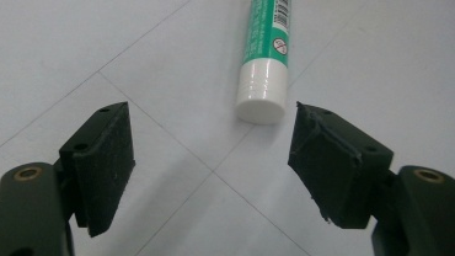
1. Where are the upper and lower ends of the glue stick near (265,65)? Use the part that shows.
(270,0) and (260,123)
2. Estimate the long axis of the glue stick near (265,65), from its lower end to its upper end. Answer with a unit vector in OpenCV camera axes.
[0.11, -0.92, 0.37]
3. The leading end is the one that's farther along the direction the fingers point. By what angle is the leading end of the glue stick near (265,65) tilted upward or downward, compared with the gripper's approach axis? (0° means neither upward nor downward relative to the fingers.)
55 deg up
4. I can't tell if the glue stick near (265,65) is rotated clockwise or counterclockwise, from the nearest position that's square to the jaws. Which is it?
CW
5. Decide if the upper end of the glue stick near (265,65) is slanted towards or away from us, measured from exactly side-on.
Away
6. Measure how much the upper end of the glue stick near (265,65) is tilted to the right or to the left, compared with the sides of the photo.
5 deg right
